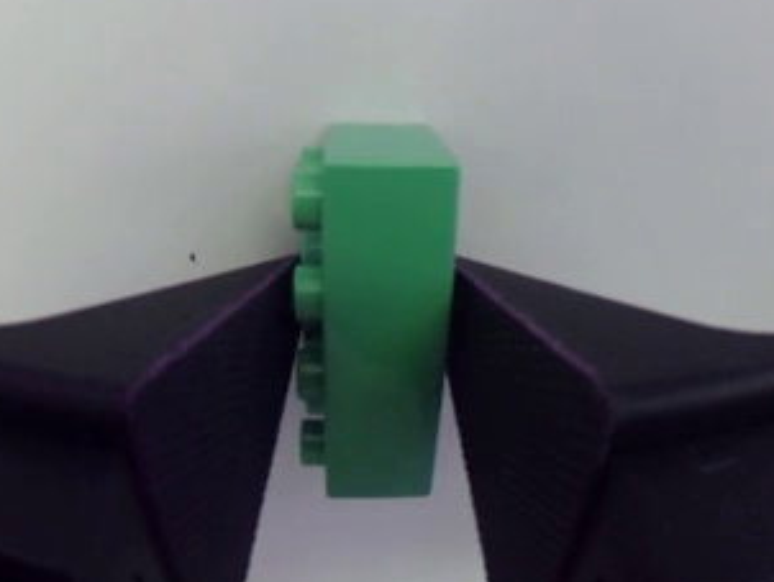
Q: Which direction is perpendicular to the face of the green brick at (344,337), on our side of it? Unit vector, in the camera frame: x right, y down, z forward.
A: (0.09, 0.37, -0.92)
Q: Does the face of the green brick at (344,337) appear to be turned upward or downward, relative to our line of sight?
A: Down.
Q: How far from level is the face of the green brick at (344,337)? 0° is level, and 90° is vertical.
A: 4°.
